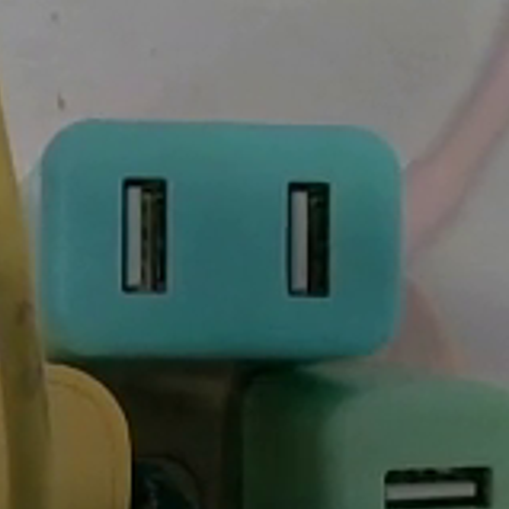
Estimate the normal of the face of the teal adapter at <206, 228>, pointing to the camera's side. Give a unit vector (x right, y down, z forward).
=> [0.26, -0.07, -0.96]
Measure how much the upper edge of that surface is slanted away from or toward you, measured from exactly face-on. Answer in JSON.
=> {"direction": "away", "degrees": 5}
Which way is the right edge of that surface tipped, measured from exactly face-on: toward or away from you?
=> Away.
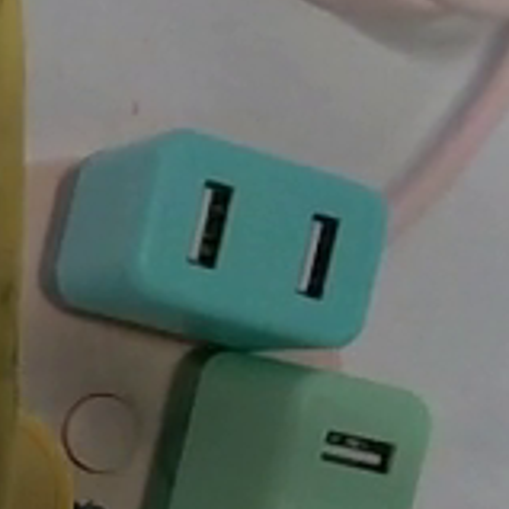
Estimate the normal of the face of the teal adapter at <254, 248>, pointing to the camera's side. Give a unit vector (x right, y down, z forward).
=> [0.45, -0.08, -0.89]
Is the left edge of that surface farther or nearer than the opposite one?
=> Nearer.
